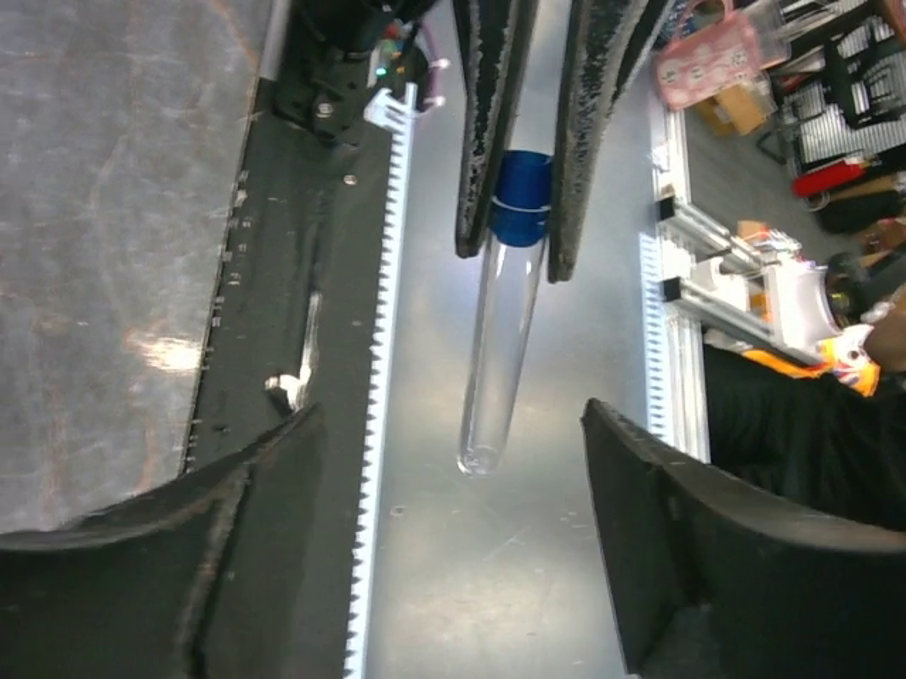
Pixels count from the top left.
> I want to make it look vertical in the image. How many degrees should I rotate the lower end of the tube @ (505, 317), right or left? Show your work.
Ends: lower (483, 478); upper (526, 151)
Result: turn it right by 7°
